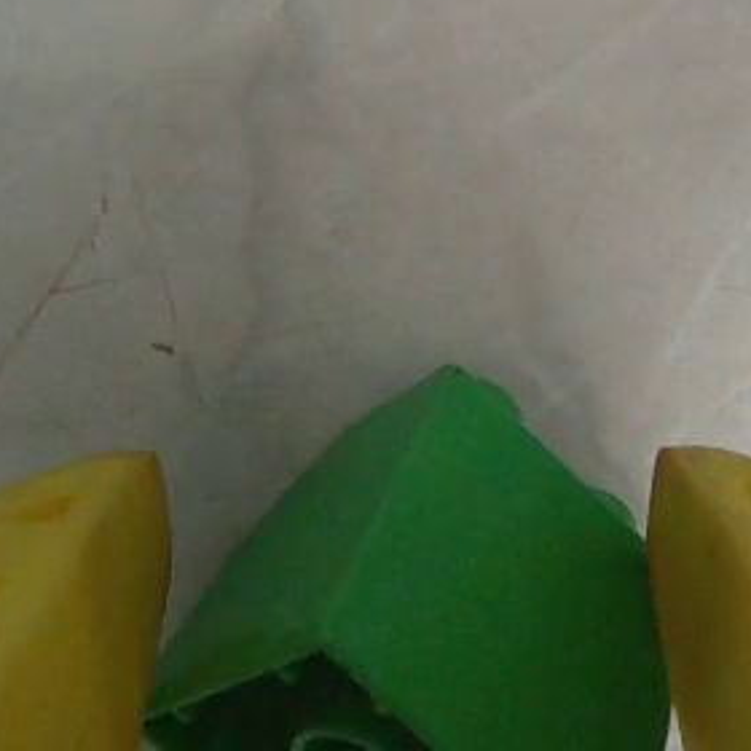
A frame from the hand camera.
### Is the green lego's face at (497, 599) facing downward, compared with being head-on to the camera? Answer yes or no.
no

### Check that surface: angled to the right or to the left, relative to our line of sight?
to the right

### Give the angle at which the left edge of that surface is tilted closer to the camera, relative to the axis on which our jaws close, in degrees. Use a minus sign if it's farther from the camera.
34

